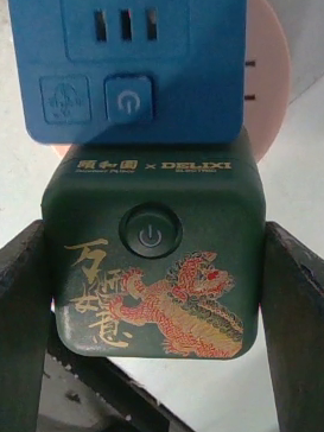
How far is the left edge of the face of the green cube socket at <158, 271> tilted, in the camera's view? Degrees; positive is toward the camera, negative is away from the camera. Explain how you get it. Normal (right, down, forward): (-0.05, 0.41, -0.91)
Result: -4
